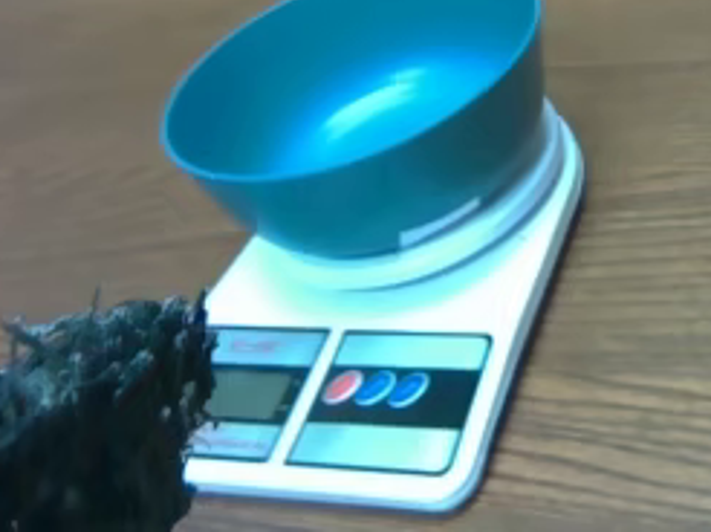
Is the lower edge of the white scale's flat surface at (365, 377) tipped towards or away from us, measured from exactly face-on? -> Towards.
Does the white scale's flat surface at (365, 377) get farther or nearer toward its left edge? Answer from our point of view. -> Farther.
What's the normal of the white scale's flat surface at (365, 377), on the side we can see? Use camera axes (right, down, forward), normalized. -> (-0.41, -0.62, -0.67)
